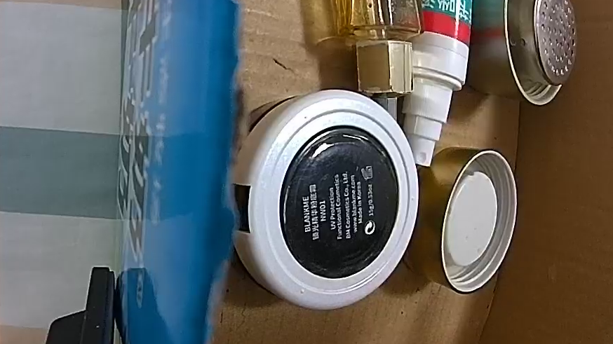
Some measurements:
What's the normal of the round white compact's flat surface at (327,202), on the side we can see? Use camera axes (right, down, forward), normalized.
(0.52, 0.04, -0.85)
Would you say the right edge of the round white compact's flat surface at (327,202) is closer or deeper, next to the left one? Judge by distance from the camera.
Deeper.
